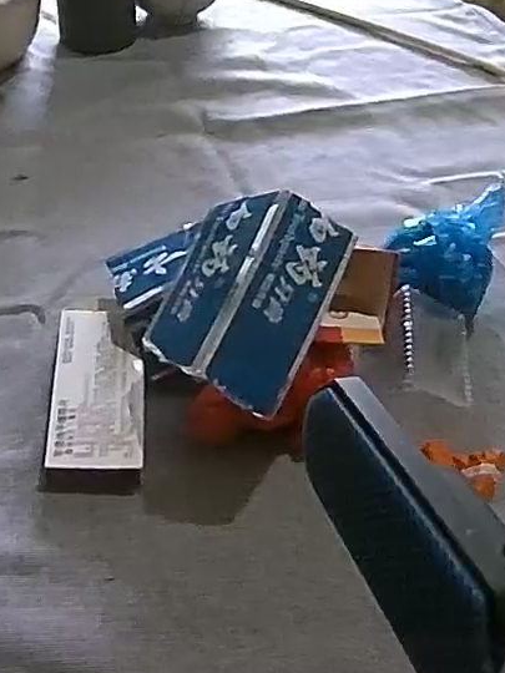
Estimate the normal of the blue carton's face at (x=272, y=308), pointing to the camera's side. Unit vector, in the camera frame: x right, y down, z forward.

(0.29, -0.06, -0.95)

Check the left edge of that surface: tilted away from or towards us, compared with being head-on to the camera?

Towards

